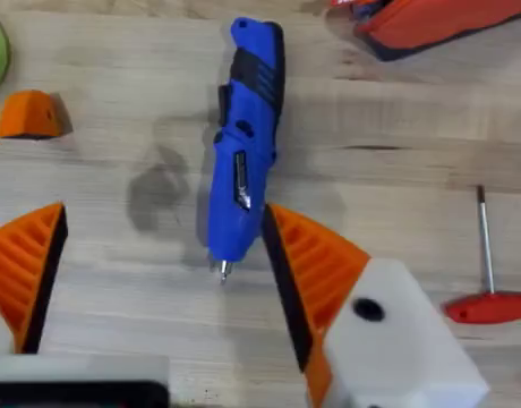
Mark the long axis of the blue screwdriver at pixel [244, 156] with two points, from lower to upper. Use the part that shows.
[225, 283] and [264, 18]
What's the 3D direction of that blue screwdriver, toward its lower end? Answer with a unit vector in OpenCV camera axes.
(-0.15, 0.99, 0.07)
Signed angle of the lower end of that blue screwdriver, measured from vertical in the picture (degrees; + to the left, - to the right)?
8
